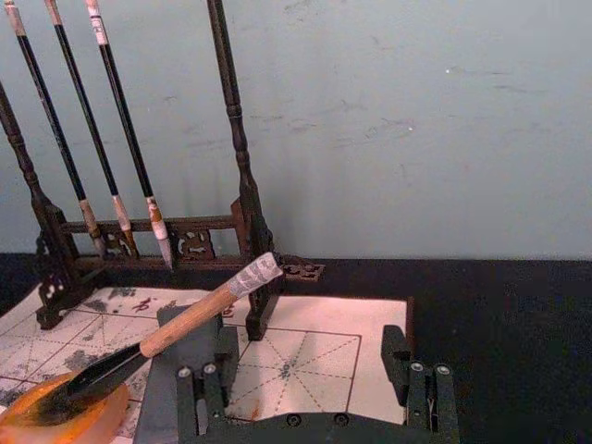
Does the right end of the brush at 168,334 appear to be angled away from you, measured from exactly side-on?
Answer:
Nope
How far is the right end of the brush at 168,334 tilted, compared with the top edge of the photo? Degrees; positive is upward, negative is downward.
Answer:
34
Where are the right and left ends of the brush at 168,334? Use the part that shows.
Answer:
276,260 and 19,436
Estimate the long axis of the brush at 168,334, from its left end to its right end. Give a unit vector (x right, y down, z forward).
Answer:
(0.80, -0.57, -0.18)
